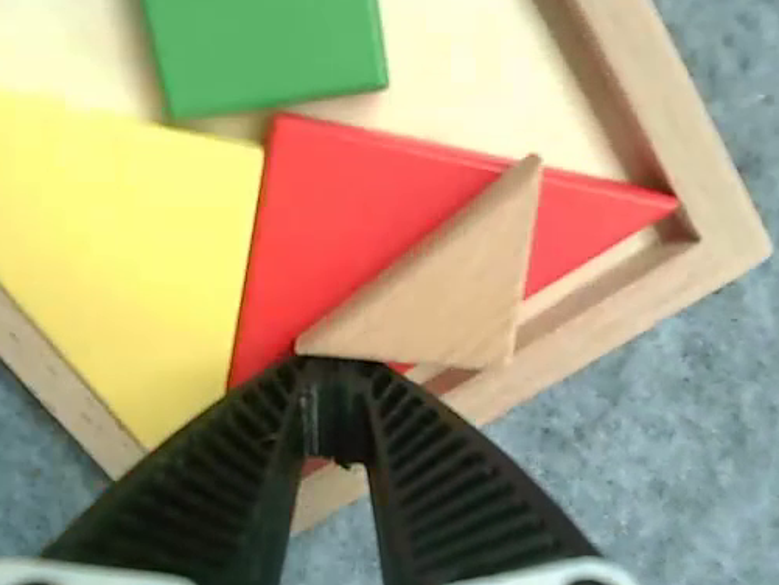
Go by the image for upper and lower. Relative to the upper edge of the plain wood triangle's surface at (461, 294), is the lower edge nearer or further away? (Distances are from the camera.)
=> Further away.
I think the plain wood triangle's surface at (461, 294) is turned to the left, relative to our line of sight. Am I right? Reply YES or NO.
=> NO
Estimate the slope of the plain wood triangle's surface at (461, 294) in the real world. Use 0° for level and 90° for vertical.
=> 3°.
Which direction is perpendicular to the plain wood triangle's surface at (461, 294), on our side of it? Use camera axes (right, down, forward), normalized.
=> [0.09, 0.39, -0.92]
